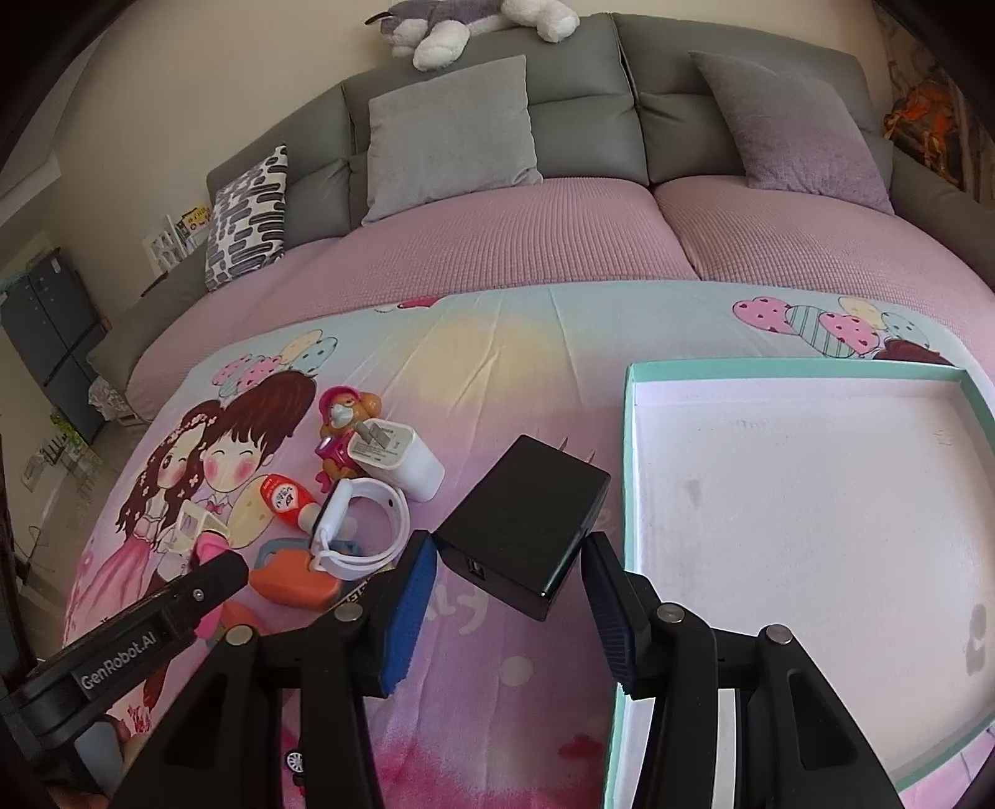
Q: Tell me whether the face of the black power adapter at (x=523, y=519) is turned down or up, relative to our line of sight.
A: Up.
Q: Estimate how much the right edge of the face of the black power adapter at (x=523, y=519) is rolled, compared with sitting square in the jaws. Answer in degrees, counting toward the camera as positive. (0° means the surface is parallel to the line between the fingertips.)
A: 6
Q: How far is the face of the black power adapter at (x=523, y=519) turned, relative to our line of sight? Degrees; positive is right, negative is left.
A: -4
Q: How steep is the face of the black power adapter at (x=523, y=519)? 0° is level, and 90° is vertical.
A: 9 degrees.
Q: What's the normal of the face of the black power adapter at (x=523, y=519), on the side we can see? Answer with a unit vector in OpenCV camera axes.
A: (-0.12, -0.74, -0.67)
